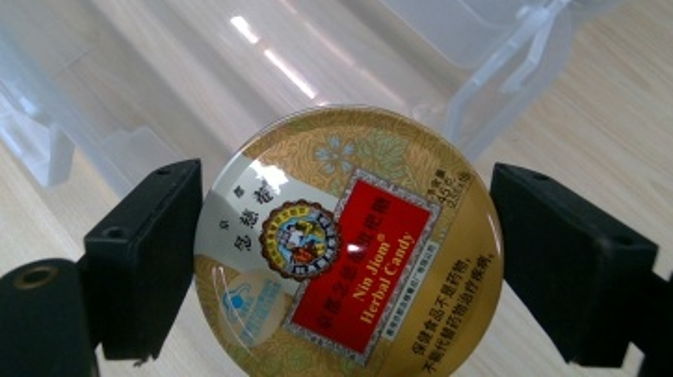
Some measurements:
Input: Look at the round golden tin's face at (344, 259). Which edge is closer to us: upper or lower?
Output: upper
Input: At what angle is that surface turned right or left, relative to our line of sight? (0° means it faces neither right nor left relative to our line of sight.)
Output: 3 degrees right
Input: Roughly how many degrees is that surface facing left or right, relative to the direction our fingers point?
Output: 3 degrees left
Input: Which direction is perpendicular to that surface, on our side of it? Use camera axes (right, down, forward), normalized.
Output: [0.04, 0.07, -1.00]
